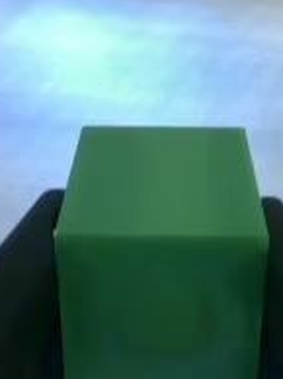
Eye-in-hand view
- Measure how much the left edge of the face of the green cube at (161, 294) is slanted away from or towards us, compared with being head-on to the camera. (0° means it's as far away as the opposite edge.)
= 0 degrees.
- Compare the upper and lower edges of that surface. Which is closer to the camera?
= Upper.
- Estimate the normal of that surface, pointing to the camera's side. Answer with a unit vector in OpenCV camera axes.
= x=-0.03, y=0.47, z=-0.88
